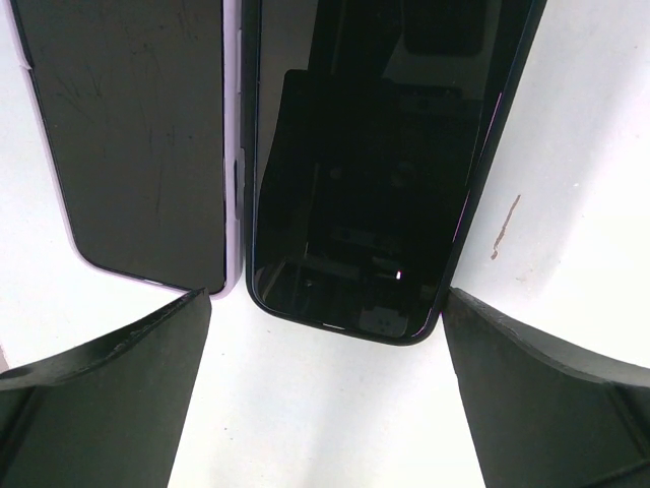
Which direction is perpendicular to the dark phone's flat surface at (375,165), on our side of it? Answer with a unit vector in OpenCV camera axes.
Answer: (-0.19, 0.47, -0.86)
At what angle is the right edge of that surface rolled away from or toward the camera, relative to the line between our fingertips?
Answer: 11° toward the camera.
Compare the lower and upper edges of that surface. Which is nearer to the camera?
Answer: The upper edge.
